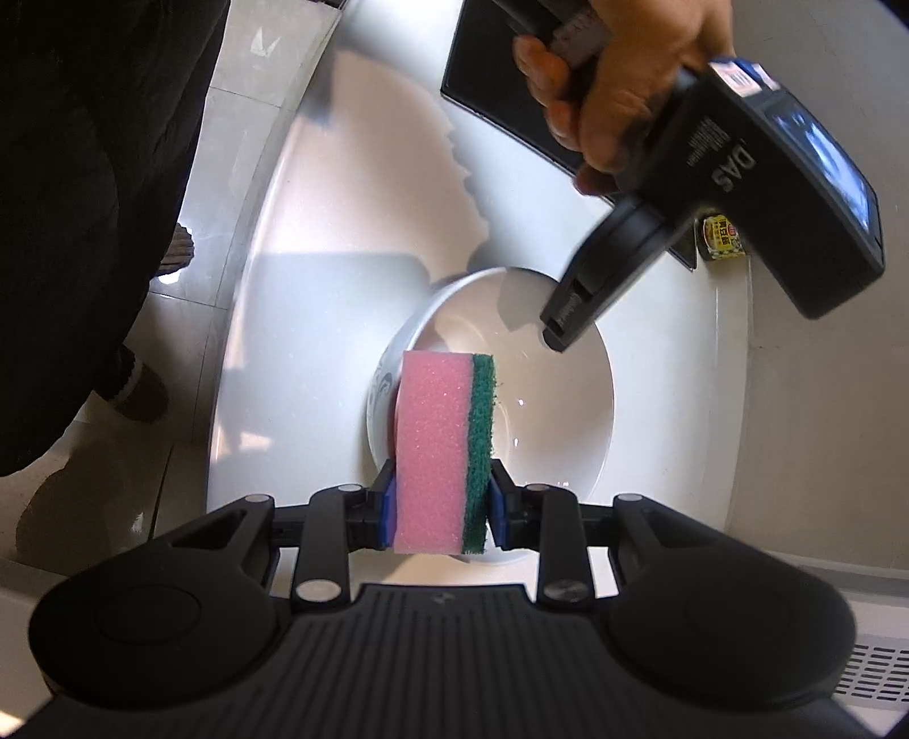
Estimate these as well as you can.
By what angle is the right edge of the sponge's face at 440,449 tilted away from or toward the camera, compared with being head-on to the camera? Toward the camera by 2 deg
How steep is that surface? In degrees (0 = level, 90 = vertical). 35 deg
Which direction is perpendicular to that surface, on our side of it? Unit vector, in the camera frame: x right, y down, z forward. x=0.00, y=-0.17, z=-0.99
